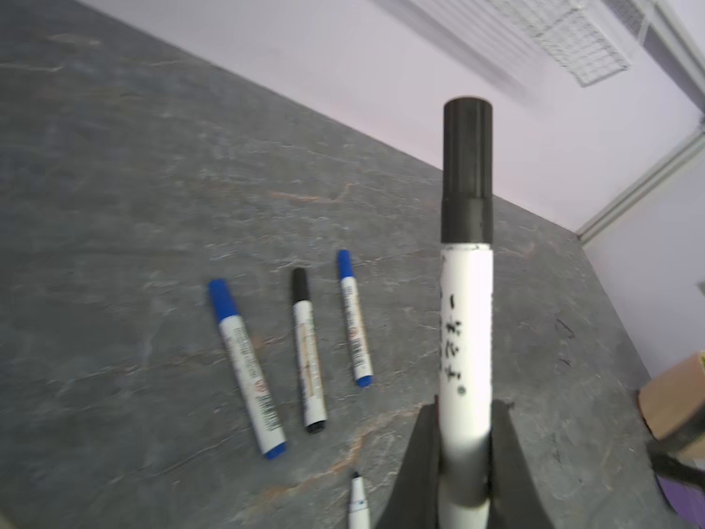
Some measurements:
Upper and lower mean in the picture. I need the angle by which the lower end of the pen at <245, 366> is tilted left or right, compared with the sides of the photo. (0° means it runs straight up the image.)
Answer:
Right by 20°
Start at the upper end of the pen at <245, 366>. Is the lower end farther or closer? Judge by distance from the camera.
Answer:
Closer
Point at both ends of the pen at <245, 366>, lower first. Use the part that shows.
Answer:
<277, 456> and <215, 279>
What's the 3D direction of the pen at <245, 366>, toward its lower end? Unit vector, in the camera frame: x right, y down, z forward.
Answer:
x=0.43, y=0.80, z=-0.42
